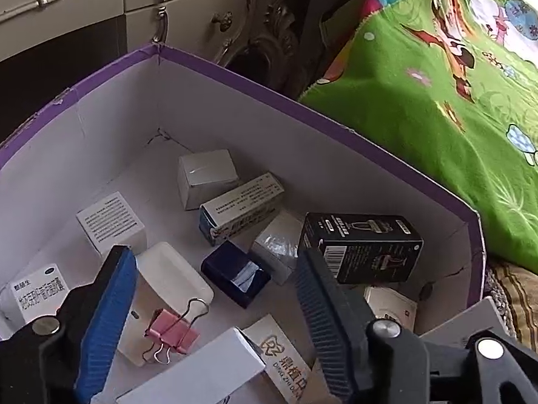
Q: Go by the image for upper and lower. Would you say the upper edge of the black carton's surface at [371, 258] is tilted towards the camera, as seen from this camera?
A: Yes.
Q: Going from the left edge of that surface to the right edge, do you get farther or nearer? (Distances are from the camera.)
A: Farther.
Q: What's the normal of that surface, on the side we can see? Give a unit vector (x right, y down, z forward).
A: [0.15, 0.44, -0.89]
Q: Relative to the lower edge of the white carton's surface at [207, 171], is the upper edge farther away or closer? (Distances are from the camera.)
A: Farther away.
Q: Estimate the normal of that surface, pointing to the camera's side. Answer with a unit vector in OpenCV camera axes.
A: [0.24, -0.52, -0.82]
